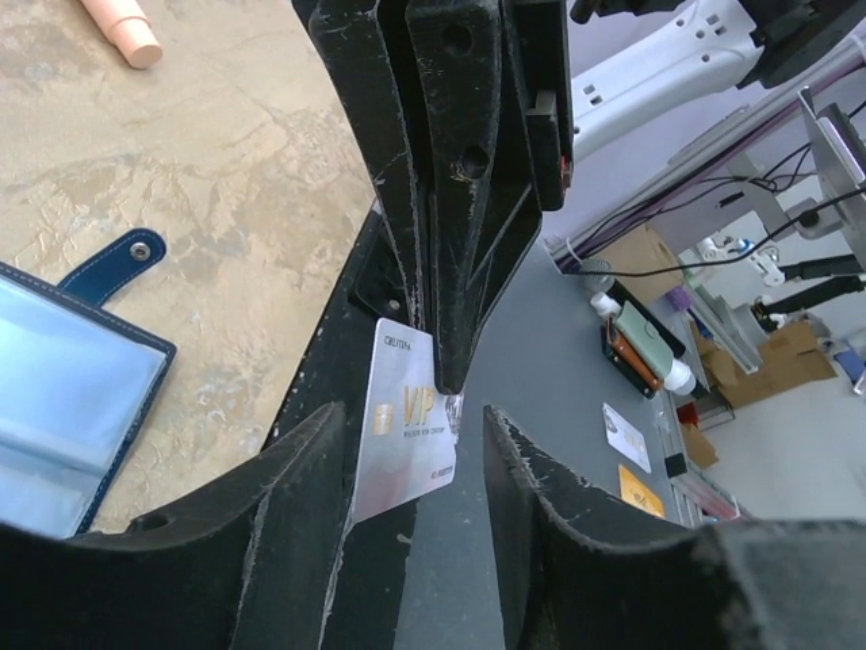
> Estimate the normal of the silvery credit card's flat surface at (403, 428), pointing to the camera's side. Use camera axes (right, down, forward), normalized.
[0.92, 0.09, -0.37]
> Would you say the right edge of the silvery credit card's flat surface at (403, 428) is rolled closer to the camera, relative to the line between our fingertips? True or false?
false
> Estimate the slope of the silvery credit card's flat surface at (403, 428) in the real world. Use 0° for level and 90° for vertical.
39°
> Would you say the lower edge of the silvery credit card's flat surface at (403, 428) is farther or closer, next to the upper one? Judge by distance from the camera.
farther
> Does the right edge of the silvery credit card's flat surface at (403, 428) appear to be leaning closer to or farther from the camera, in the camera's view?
farther
